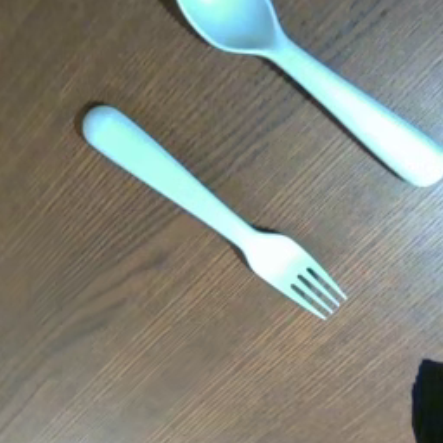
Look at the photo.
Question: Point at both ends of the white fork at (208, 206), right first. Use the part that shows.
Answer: (339, 306) and (86, 115)

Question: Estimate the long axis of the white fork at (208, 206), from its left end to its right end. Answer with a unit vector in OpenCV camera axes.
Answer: x=0.76, y=0.58, z=0.29

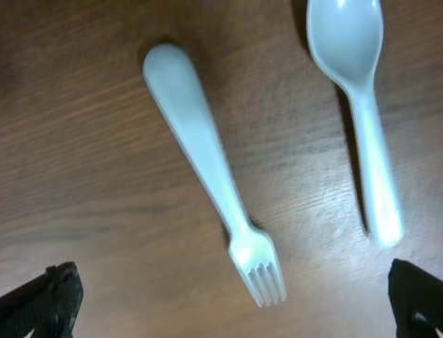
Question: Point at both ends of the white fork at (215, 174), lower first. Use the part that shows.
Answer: (276, 303) and (155, 46)

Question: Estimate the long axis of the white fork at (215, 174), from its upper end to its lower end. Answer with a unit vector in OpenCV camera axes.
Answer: x=0.37, y=0.82, z=0.43

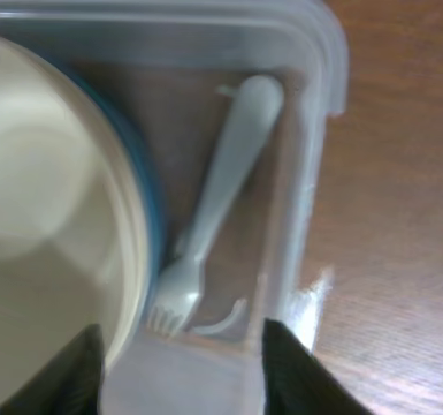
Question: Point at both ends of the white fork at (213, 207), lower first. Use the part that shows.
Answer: (161, 334) and (267, 76)

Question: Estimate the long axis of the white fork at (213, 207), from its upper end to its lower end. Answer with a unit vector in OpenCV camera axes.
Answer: x=-0.37, y=0.88, z=0.29

